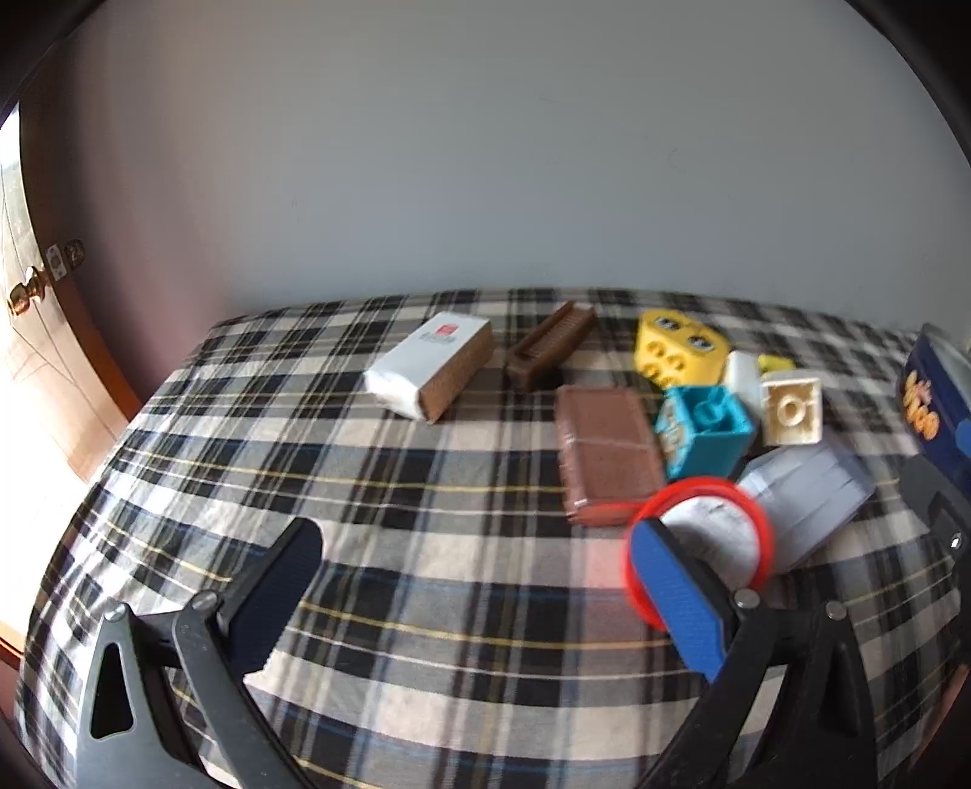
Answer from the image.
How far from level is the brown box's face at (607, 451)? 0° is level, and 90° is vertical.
4 degrees

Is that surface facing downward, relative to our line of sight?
Nope

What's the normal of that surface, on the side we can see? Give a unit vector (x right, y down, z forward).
x=-0.01, y=-0.75, z=-0.66

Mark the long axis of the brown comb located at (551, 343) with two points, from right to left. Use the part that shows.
(591, 305) and (512, 382)

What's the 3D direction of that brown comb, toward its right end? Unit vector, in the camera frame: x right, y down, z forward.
x=0.60, y=-0.56, z=0.58

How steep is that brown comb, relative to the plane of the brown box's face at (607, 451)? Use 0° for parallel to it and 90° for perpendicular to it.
2 degrees

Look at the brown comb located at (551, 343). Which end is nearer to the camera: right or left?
Left

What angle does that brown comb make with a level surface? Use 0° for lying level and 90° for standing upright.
0 degrees

